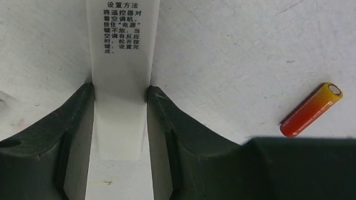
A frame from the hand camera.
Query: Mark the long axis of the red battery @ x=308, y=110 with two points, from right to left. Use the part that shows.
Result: x=336, y=86 and x=282, y=134
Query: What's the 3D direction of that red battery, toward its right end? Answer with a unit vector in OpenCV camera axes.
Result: [0.36, -0.61, -0.71]
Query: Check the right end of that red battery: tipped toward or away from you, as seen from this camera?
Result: Toward
